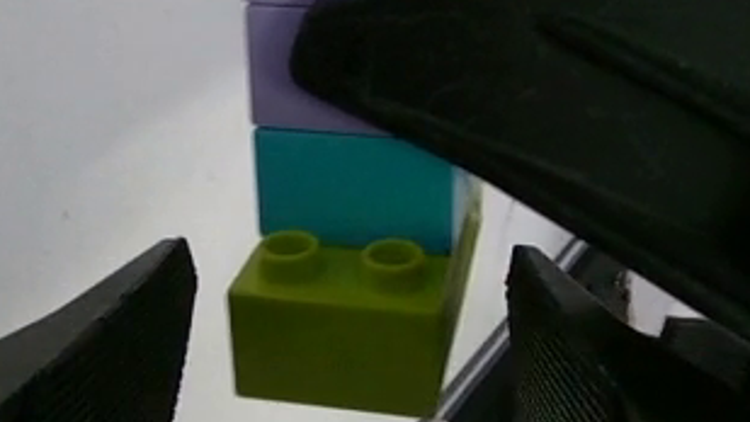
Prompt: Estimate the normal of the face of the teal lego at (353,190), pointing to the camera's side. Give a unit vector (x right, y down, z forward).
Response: x=-0.23, y=0.49, z=-0.84

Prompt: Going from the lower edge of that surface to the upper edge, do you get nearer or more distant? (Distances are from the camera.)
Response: Nearer

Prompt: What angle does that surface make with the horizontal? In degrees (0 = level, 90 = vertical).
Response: 64 deg

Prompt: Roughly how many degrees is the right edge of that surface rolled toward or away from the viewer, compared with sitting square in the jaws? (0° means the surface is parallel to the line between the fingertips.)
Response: Toward by 12 deg

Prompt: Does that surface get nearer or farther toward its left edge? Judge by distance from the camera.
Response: Farther

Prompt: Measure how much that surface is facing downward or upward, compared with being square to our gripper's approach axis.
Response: Up by 24 deg

